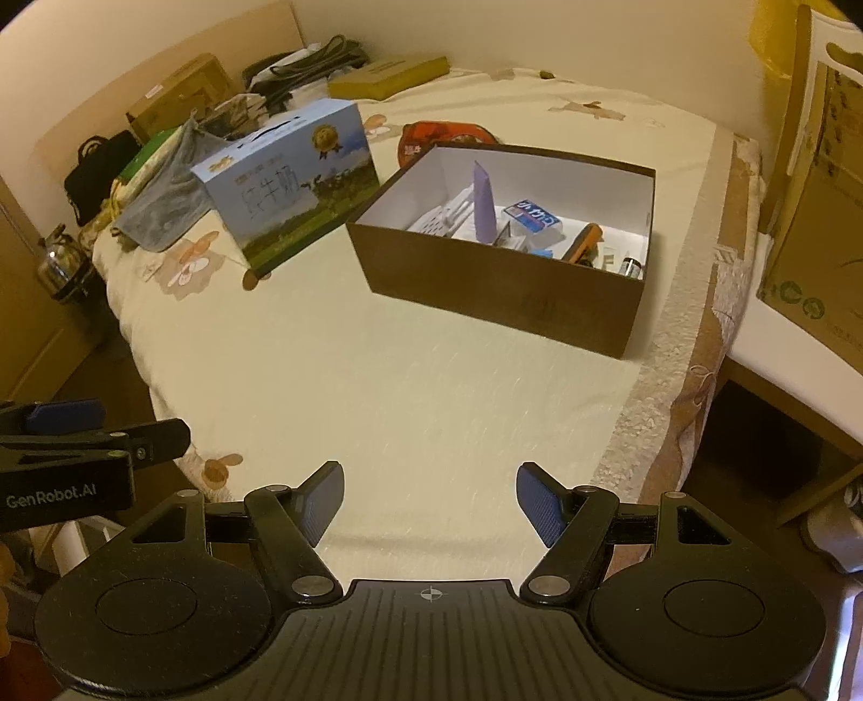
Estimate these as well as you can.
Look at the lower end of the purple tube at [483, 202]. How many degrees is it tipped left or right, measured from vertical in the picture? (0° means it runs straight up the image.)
right by 5°
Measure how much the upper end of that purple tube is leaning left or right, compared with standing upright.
right by 2°
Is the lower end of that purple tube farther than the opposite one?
yes
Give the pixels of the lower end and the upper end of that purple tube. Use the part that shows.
[486, 243] and [479, 161]
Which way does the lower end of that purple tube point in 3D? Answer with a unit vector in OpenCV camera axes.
(0.15, 0.57, 0.81)
